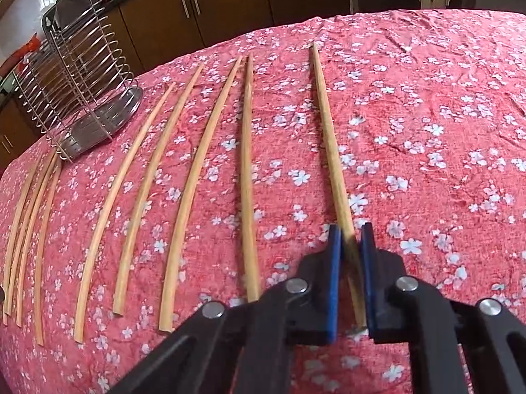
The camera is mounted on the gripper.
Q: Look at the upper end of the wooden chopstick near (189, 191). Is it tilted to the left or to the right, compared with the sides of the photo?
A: to the right
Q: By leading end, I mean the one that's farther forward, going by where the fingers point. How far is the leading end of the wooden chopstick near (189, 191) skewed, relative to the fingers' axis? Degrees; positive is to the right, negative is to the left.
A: -6
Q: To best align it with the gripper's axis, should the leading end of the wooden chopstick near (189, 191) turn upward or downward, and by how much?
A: turn it downward by 36°
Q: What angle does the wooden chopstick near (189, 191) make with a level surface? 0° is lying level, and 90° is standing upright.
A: 1°
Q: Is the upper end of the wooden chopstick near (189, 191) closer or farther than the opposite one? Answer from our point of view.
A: farther
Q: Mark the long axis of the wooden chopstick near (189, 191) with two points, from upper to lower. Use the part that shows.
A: (241, 57) and (165, 331)
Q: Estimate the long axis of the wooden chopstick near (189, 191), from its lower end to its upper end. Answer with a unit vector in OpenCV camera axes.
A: (0.10, -0.84, 0.54)
